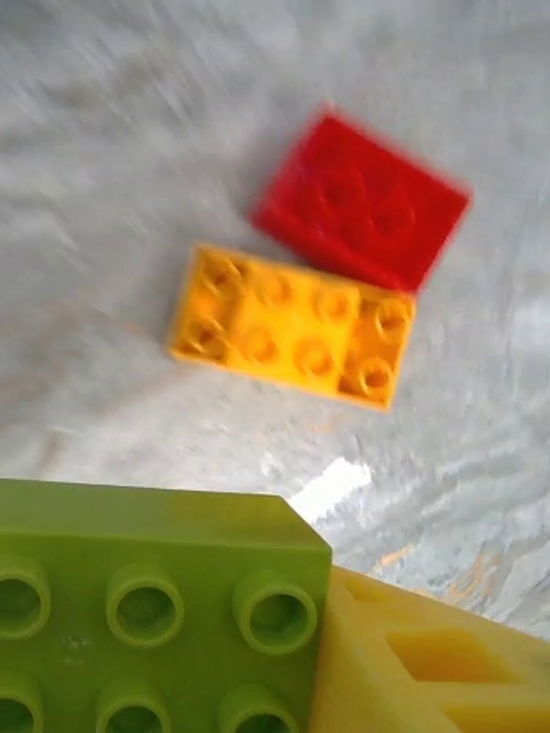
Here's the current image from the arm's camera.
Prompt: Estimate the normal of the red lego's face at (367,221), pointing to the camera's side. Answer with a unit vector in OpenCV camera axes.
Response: (0.28, 0.10, -0.95)

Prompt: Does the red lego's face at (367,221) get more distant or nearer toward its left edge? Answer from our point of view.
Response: Nearer

